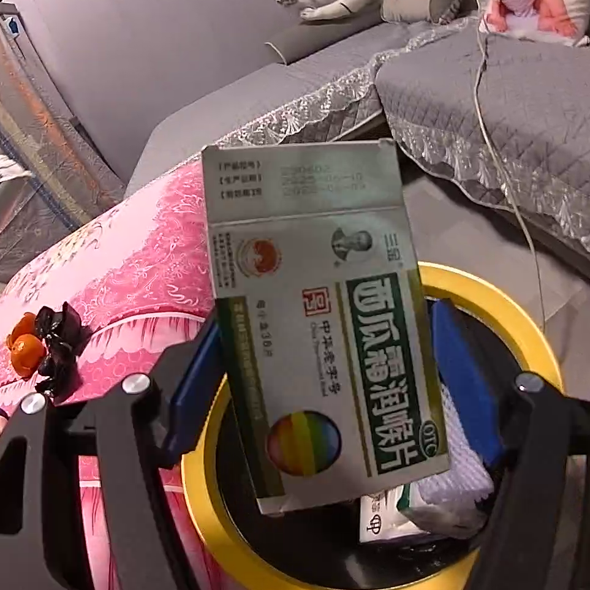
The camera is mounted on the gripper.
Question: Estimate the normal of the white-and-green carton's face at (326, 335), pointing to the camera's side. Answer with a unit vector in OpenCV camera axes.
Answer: [0.11, -0.07, -0.99]

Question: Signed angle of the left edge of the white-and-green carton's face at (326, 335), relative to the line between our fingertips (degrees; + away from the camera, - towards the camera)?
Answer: -12

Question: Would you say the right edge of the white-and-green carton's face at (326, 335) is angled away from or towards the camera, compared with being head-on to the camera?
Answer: Away

